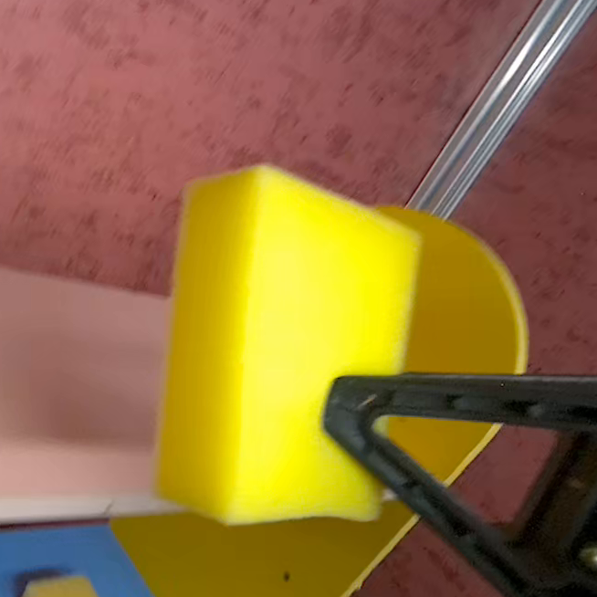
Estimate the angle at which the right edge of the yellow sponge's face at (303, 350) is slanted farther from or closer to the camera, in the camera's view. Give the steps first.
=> Normal (right, down, forward): [0.82, 0.05, -0.57]
Result: Farther from the camera by 56°.
